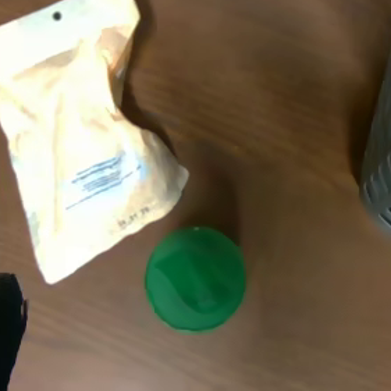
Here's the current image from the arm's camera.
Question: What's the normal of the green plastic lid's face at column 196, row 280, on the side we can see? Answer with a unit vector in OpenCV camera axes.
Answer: x=0.01, y=-0.23, z=-0.97

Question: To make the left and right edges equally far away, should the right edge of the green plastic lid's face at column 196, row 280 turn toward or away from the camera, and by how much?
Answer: Turn it toward the camera by 1 deg

